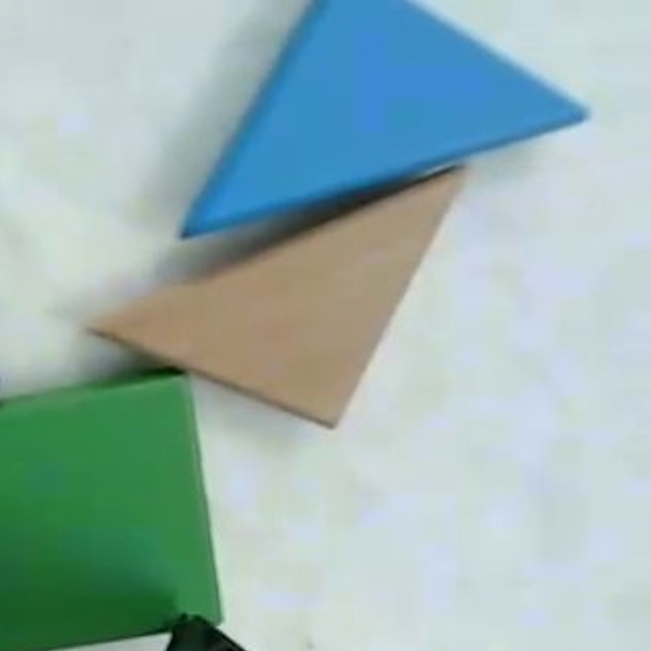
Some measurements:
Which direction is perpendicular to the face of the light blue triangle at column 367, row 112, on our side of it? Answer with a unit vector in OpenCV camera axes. [0.22, 0.10, -0.97]
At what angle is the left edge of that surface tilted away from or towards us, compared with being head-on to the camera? 14 degrees towards us.
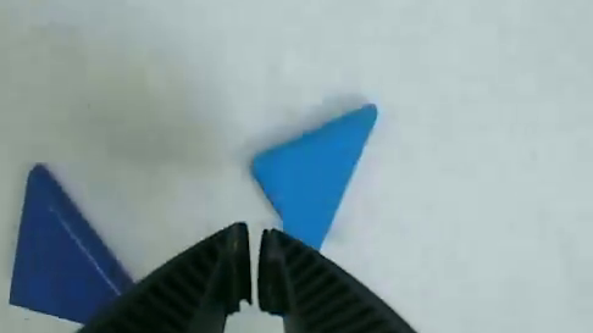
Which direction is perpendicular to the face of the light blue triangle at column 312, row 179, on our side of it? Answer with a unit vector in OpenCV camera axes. [-0.03, 0.46, -0.89]
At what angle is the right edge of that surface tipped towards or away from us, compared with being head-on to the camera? 0 degrees.
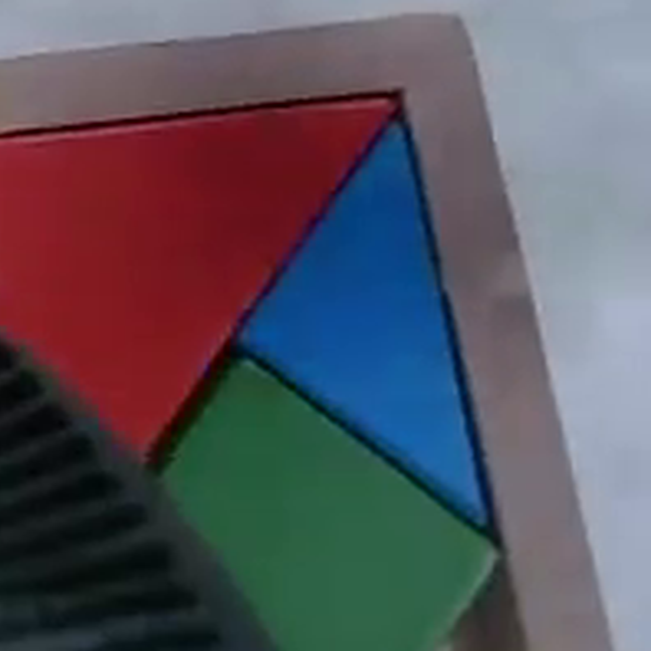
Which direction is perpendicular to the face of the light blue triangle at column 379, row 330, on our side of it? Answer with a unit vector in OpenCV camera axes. [0.42, -0.08, -0.90]
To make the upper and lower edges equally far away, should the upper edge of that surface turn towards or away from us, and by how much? Turn it 5 degrees towards us.
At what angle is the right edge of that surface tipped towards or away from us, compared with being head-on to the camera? 27 degrees away from us.
